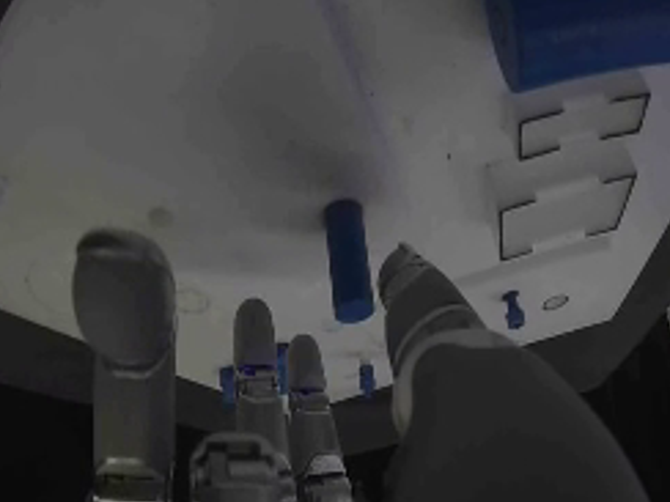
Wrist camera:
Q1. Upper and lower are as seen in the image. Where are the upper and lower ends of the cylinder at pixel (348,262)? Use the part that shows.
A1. (341,201) and (355,322)

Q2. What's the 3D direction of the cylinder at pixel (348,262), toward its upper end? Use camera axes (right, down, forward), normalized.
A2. (-0.11, -0.84, 0.53)

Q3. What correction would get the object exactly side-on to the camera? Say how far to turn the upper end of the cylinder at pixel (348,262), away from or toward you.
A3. turn it 31 degrees toward me

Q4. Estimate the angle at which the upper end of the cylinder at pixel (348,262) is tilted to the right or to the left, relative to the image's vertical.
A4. 6 degrees to the left

